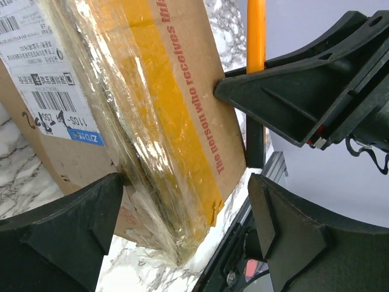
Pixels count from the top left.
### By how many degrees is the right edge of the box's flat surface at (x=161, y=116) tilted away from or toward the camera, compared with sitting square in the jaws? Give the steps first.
Normal (right, down, forward): x=0.79, y=-0.06, z=-0.62
Line between the fingertips: x=1.00, y=0.00, z=-0.01
Result: 52 degrees away.

